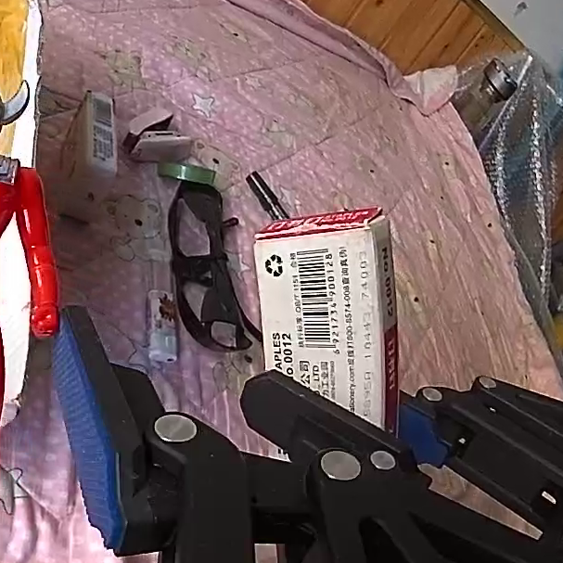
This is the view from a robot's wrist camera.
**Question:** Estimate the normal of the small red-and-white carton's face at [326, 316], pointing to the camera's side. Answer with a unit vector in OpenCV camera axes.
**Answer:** [-0.46, 0.22, -0.86]

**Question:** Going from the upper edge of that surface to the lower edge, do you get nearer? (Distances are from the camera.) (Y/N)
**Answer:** N

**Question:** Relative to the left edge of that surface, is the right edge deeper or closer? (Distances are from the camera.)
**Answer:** Closer.

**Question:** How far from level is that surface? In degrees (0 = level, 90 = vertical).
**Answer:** 84 degrees.

